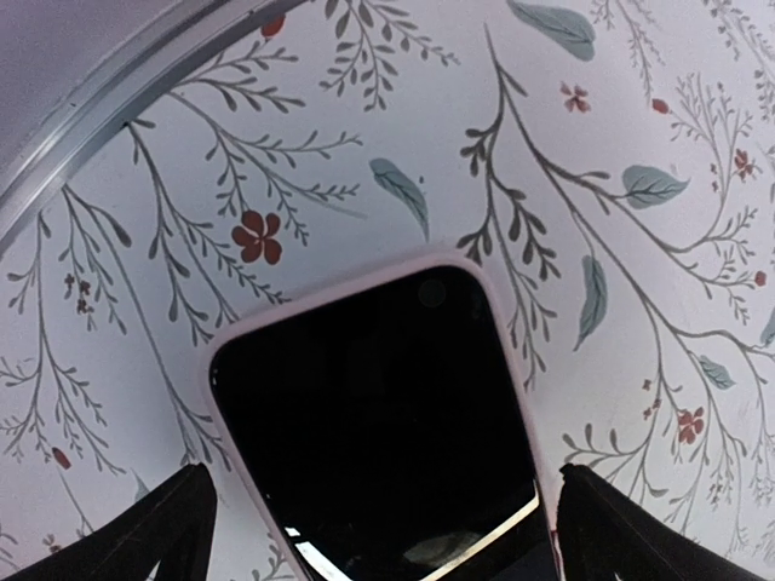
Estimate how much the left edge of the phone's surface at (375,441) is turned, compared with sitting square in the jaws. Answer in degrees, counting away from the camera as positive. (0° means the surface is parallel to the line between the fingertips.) -7
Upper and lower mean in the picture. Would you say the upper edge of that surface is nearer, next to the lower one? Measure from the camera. yes
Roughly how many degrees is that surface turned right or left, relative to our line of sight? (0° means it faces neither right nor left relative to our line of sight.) 7° right
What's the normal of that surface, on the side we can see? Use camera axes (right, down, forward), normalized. x=0.13, y=0.11, z=-0.99
